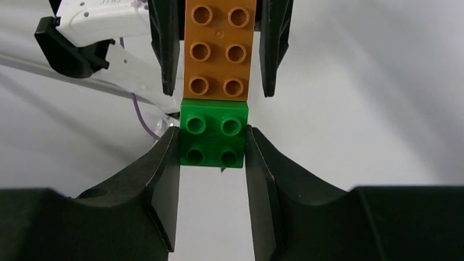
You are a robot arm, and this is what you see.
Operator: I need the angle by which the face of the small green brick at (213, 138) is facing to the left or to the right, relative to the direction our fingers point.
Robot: 0°
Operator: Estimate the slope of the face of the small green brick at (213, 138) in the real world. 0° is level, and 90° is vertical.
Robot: 69°
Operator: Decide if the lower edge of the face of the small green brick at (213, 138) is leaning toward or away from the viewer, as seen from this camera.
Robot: away
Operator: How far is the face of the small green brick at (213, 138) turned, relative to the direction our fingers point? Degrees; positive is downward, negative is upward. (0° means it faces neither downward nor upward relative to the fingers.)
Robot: -40
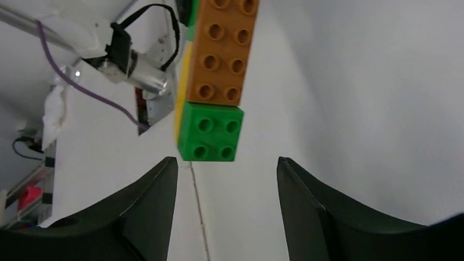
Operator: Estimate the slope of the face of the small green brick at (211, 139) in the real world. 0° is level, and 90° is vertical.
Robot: 65°
